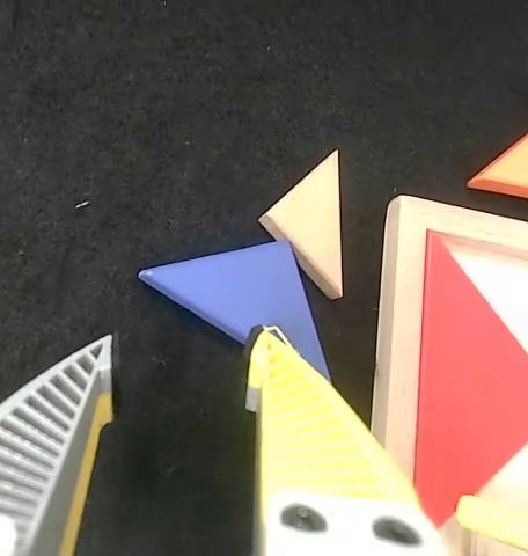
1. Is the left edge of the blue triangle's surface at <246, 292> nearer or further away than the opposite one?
Nearer.
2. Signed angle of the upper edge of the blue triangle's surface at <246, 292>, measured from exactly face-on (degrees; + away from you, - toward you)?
9
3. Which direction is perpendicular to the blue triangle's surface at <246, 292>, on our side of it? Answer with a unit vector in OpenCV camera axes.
[0.37, -0.17, -0.92]
